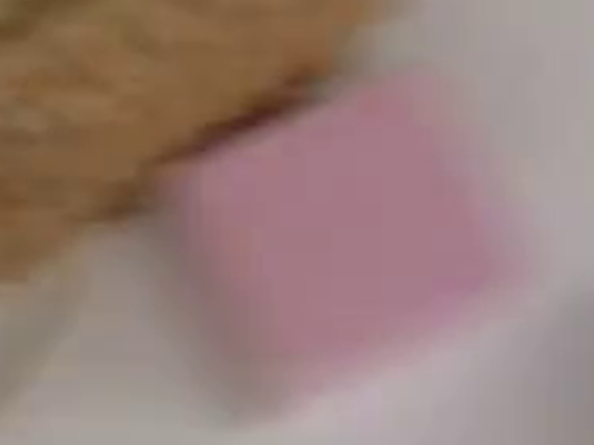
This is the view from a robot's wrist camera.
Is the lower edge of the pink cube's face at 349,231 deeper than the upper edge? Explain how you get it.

Normal (right, down, forward): [0.13, -0.20, -0.97]
Result: No.

